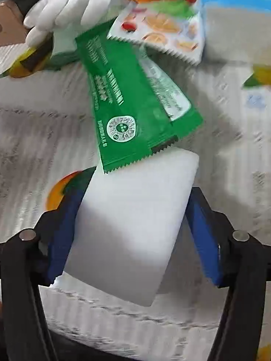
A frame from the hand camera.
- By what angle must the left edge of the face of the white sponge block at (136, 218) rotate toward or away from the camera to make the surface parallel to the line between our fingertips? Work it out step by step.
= Normal (right, down, forward): x=-0.11, y=-0.26, z=-0.96
Line between the fingertips: x=1.00, y=0.00, z=0.01
Result: Turn it 7° toward the camera.
